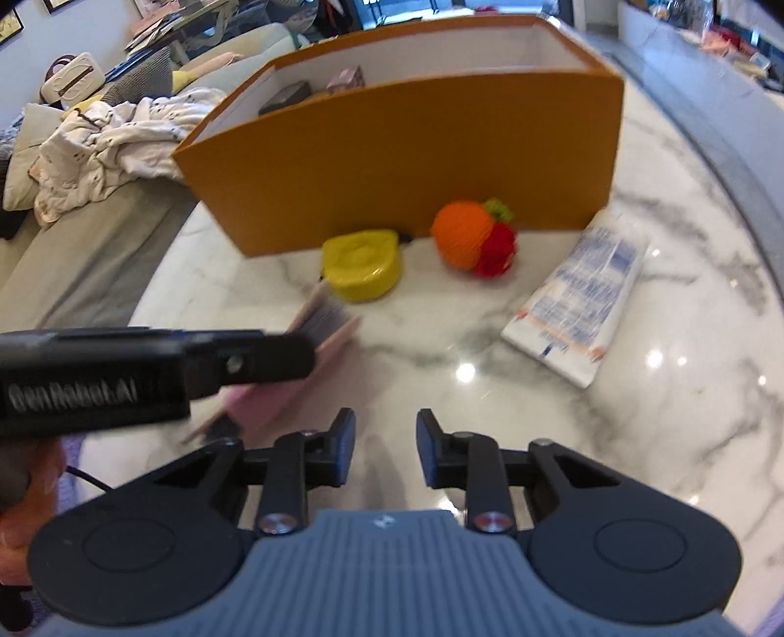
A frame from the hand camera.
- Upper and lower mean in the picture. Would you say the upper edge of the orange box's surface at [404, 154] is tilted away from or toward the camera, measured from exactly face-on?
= Toward the camera
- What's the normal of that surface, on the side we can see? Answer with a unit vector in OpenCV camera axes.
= x=-0.11, y=0.83, z=-0.55
